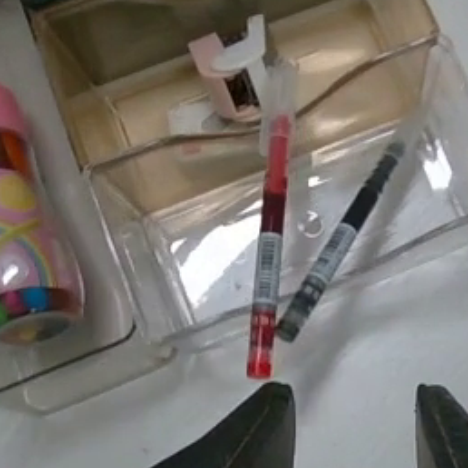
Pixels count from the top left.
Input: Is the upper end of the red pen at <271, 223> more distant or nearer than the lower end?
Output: more distant
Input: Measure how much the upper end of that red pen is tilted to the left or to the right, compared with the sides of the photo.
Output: 4 degrees to the right
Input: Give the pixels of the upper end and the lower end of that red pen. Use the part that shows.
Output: <282, 60> and <261, 378>
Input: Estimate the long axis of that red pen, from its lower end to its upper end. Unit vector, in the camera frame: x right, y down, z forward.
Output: x=0.09, y=-0.90, z=0.44
